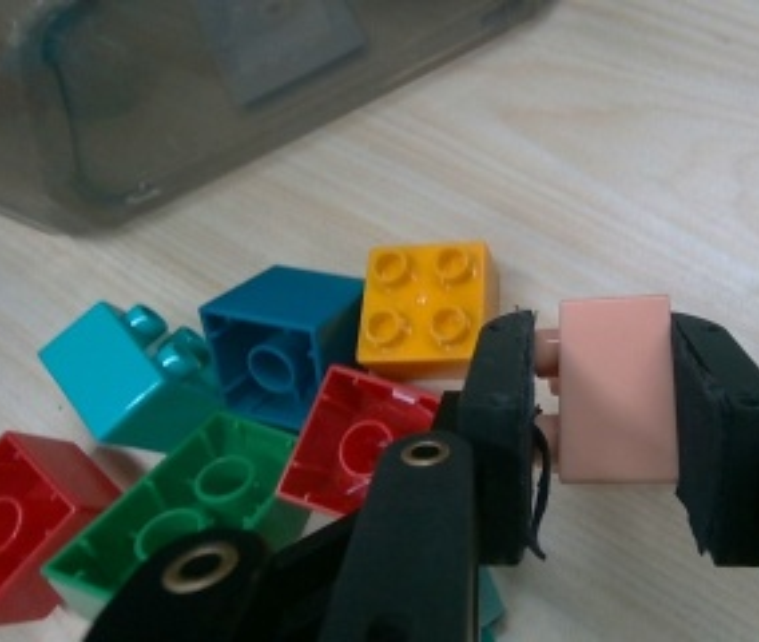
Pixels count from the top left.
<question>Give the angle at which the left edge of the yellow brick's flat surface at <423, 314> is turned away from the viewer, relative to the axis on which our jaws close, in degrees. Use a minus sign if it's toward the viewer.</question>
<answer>5</answer>
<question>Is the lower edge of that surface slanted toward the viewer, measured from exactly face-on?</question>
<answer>Yes.</answer>
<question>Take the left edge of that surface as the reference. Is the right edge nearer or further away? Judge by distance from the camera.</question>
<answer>Nearer.</answer>
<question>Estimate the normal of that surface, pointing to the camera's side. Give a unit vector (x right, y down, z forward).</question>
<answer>x=-0.33, y=-0.36, z=-0.87</answer>
